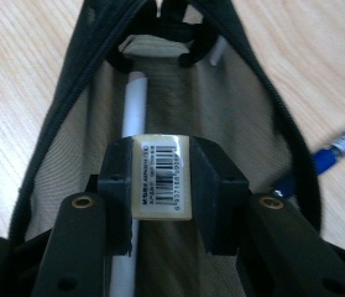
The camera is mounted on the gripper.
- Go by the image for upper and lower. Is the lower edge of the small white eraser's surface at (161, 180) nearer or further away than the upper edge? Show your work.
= Normal (right, down, forward): [0.12, -0.27, -0.96]
Result: nearer
